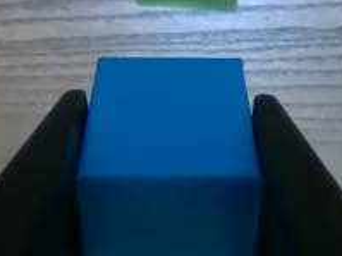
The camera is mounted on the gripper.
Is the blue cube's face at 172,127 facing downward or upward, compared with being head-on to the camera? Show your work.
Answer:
Normal (right, down, forward): x=0.03, y=-0.68, z=-0.73
Result: Up.
